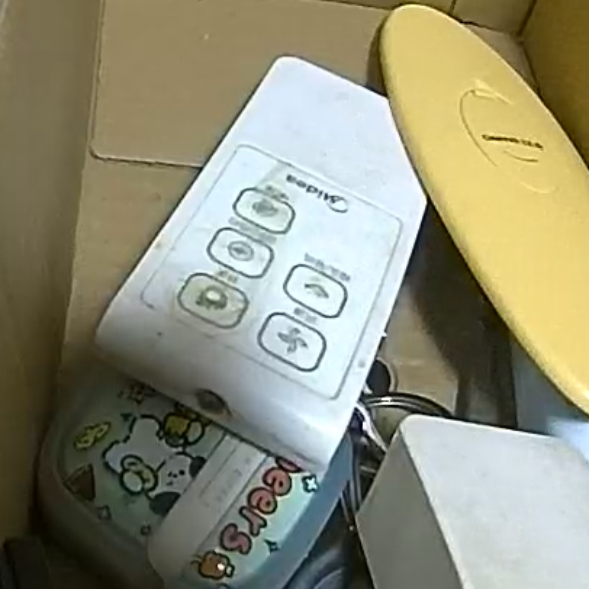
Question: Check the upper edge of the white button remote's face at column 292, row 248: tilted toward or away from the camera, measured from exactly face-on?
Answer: Away.

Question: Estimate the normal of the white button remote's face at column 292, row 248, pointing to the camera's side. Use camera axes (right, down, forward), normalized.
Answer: (0.29, -0.63, -0.72)

